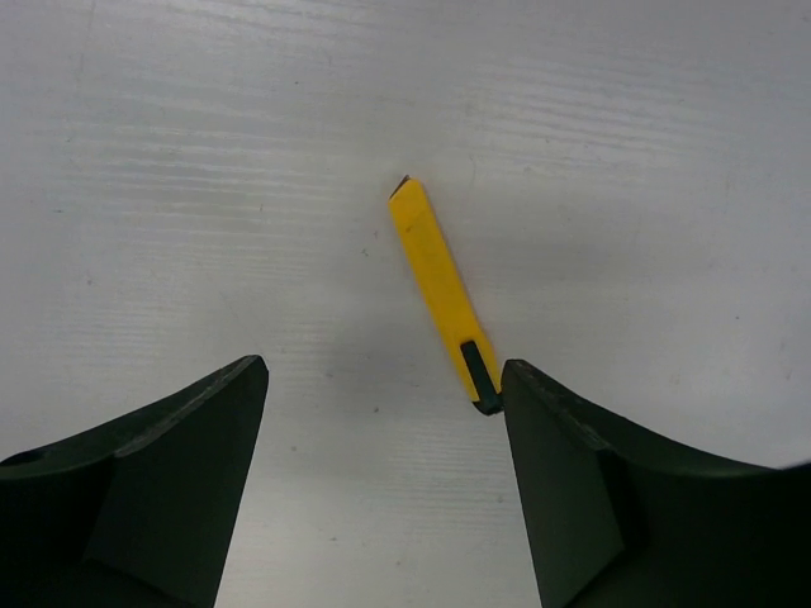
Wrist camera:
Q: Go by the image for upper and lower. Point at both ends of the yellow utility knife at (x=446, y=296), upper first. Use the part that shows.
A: (x=396, y=180) and (x=496, y=412)
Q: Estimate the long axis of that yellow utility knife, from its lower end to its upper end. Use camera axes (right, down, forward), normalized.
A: x=-0.39, y=-0.84, z=-0.37
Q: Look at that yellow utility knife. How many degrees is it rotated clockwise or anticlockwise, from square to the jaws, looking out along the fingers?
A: anticlockwise by 26°
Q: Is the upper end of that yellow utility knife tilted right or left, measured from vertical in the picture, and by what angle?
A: left by 23°
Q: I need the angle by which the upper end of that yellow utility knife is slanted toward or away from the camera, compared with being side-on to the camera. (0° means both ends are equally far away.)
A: toward the camera by 25°
